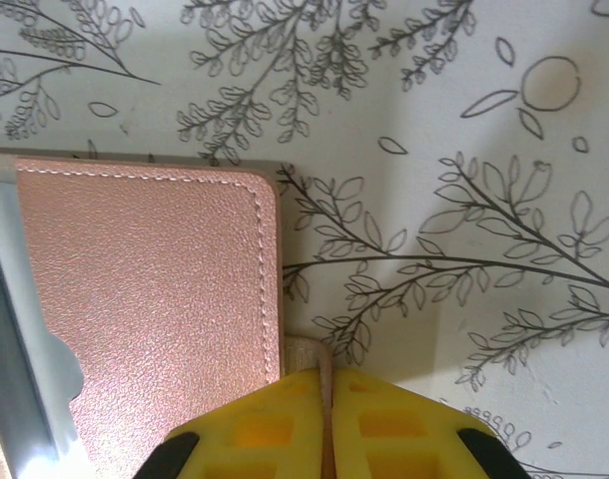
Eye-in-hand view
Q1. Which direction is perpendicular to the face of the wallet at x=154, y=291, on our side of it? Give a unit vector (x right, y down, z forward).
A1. x=-0.22, y=0.31, z=-0.93

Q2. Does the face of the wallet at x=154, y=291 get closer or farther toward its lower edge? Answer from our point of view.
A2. farther

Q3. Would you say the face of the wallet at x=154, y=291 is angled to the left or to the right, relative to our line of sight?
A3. left

